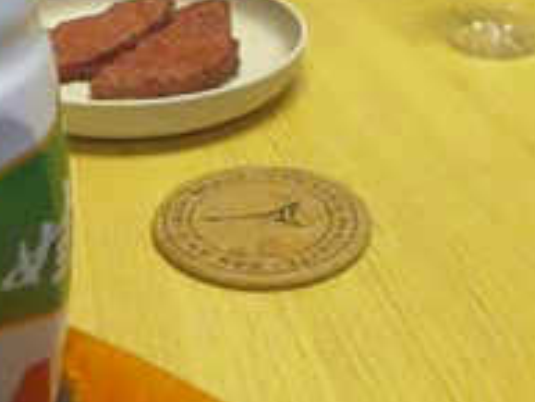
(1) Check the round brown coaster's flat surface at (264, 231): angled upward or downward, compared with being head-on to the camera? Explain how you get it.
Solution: Normal (right, down, forward): [0.07, -0.84, -0.54]
Result: Upward
